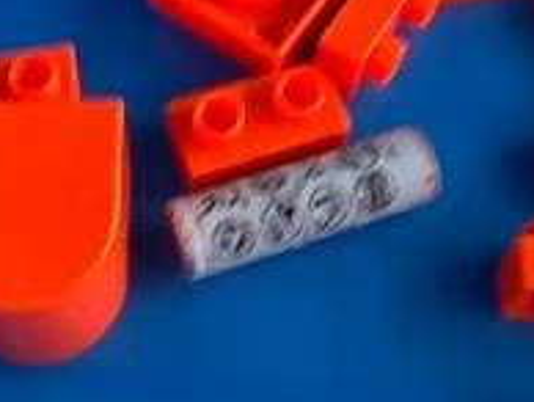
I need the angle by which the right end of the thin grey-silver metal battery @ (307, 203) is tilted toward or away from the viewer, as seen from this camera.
Away by 11°.
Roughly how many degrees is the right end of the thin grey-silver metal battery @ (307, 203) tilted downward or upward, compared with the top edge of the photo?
Up by 19°.
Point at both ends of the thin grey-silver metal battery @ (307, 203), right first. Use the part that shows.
(437, 159) and (178, 247)
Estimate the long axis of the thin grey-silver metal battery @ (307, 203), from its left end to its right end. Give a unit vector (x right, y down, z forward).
[0.94, -0.31, 0.16]
